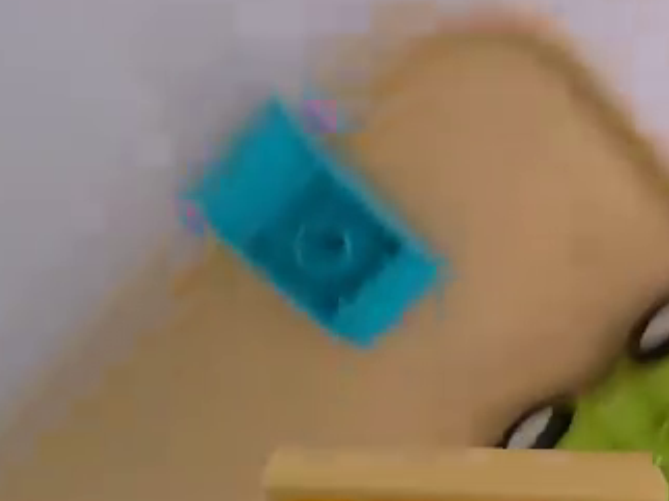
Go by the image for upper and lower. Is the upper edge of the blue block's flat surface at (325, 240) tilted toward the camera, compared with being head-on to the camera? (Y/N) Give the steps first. Normal (right, down, forward): (-0.05, 0.32, -0.94)
Result: Y
